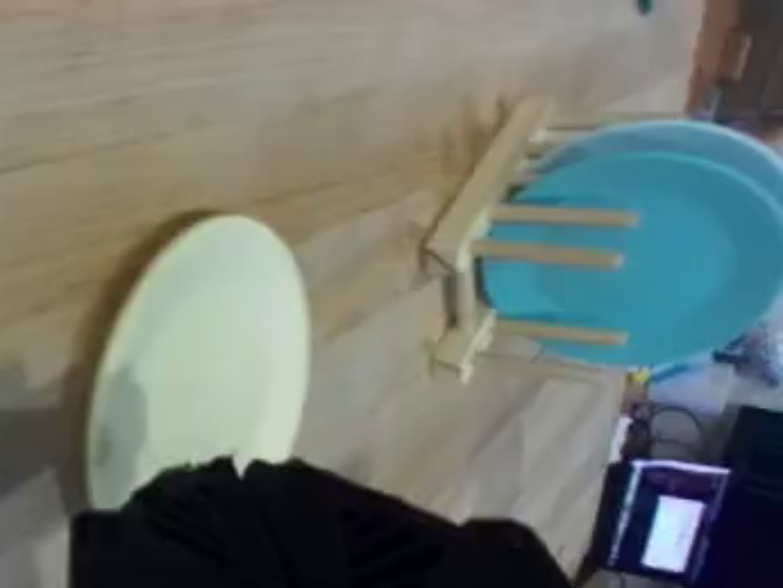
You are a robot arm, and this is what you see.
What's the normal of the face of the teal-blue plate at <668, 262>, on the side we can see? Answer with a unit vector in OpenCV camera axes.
[-0.21, 0.55, -0.81]
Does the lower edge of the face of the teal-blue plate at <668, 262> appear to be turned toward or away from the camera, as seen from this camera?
away
